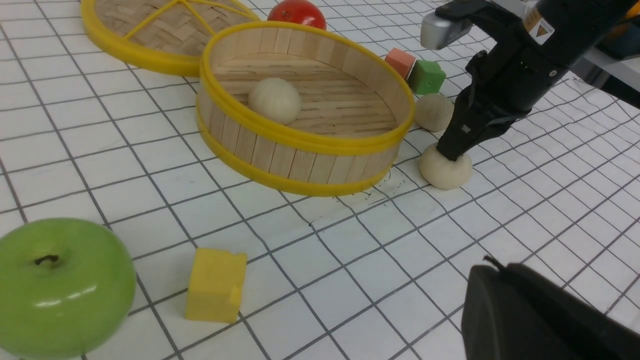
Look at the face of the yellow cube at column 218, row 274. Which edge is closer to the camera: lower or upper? Lower.
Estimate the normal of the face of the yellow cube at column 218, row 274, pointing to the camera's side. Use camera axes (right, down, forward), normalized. [0.26, -0.70, -0.67]
